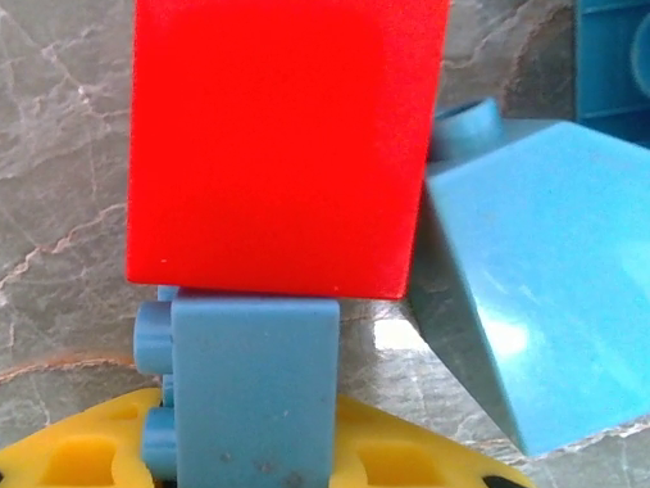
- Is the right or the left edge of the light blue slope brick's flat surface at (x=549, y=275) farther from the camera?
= Right.
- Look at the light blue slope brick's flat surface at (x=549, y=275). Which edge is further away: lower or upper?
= Lower.
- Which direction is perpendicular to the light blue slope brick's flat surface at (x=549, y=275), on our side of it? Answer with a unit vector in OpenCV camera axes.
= [0.19, 0.25, -0.95]
